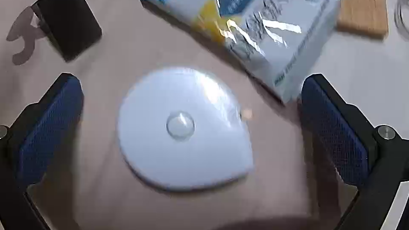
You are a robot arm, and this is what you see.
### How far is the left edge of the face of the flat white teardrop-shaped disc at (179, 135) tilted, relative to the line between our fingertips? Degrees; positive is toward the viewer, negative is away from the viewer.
-6

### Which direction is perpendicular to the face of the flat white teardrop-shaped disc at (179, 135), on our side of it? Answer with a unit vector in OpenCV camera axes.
x=-0.06, y=-0.01, z=-1.00

